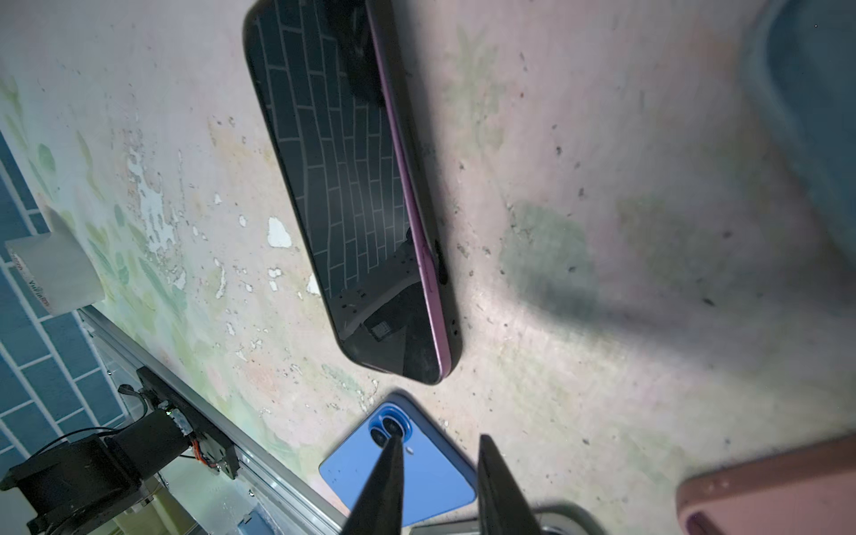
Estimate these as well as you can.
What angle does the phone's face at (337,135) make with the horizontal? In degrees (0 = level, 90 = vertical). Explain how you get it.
Normal (right, down, forward): x=-0.06, y=0.37, z=-0.93
Up: x=-0.48, y=0.35, z=-0.80
Result: 26 degrees.
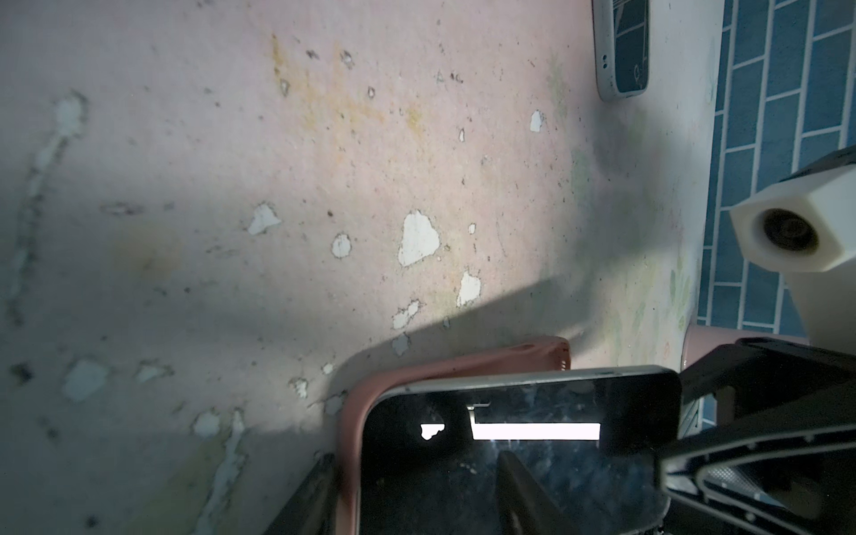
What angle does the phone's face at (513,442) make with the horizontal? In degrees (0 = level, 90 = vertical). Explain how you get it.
Normal (right, down, forward): x=0.37, y=-0.02, z=-0.93
Up: x=0.66, y=0.03, z=-0.75
Result: 20 degrees.
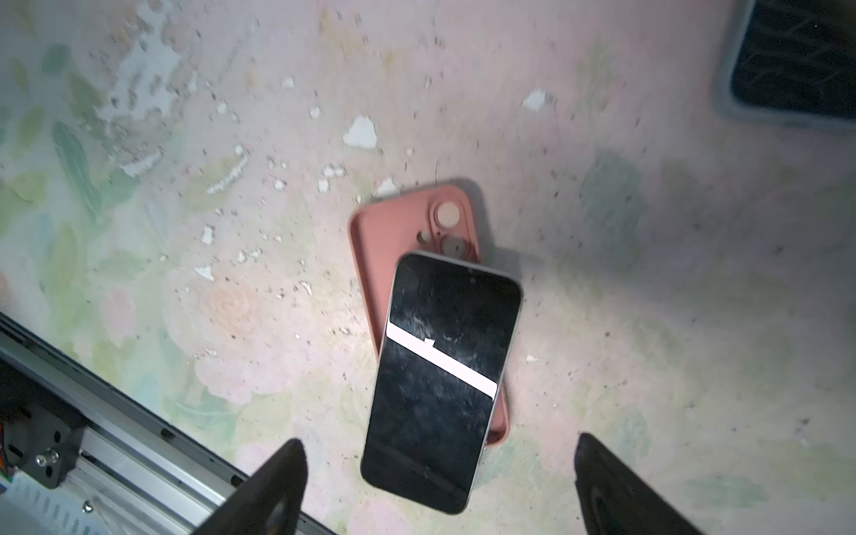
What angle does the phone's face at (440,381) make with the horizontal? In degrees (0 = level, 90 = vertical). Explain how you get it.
Normal (right, down, forward): x=-0.22, y=0.13, z=-0.97
Up: x=-0.18, y=0.11, z=-0.98
Result: 3 degrees.
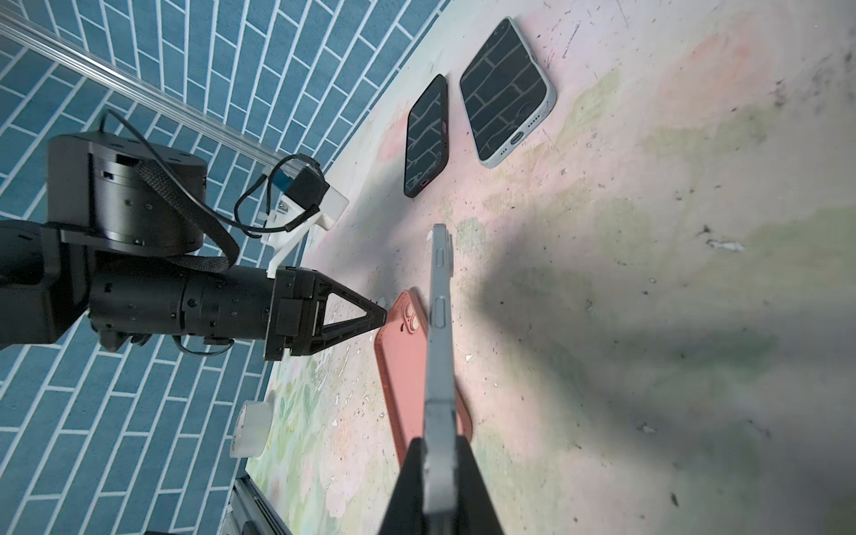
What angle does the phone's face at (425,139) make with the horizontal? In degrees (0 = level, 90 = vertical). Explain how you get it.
Normal (right, down, forward): x=-0.76, y=-0.31, z=-0.57
Up: x=-0.78, y=-0.32, z=-0.54
Result: 3 degrees.
